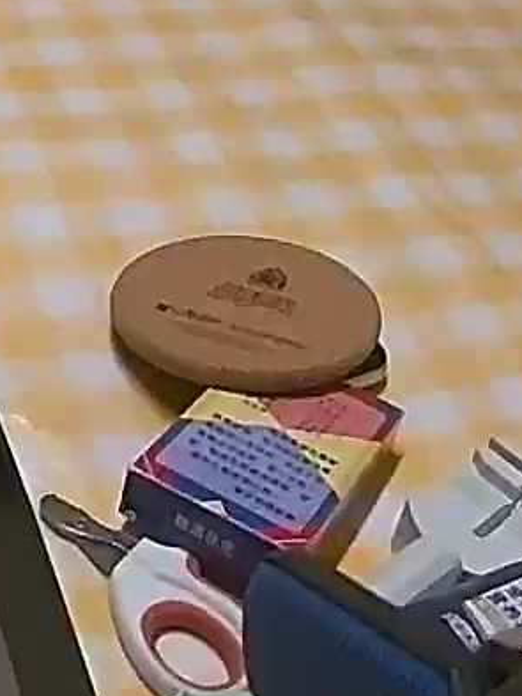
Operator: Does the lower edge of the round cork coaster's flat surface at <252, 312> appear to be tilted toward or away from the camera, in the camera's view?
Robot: toward
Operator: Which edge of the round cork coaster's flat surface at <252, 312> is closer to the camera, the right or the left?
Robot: left
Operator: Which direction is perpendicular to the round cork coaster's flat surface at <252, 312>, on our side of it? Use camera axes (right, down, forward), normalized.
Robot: (0.11, -0.83, -0.54)
